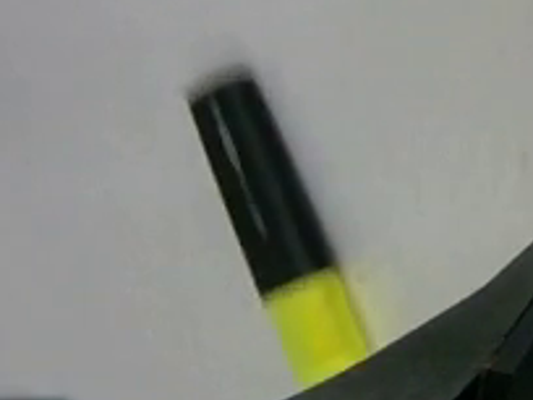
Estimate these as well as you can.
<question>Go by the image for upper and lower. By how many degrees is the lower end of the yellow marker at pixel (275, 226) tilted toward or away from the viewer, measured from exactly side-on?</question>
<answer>7° toward</answer>
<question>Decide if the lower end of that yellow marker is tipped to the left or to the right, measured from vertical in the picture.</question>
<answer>Right</answer>
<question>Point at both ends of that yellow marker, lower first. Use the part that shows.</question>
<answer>(337, 372) and (213, 77)</answer>
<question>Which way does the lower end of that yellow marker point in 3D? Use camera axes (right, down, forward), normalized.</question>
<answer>(0.37, 0.92, -0.14)</answer>
